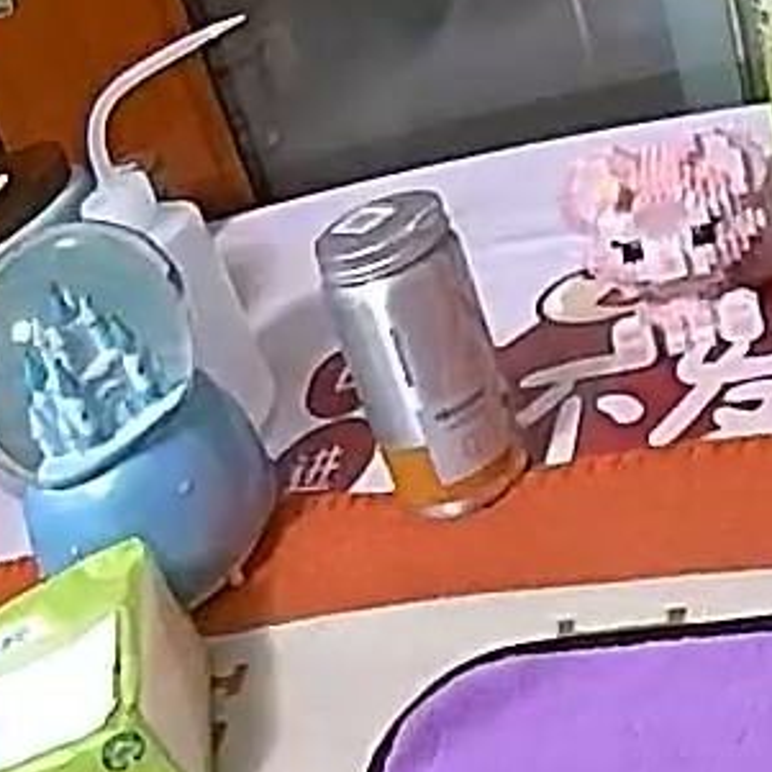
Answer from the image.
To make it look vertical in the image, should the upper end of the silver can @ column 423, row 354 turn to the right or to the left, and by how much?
Turn it 19° to the right
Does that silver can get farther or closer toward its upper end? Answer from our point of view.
Closer
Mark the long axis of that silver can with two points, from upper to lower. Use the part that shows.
column 371, row 200 and column 479, row 507
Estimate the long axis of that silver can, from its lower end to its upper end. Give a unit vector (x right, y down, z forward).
(-0.36, -0.86, -0.37)
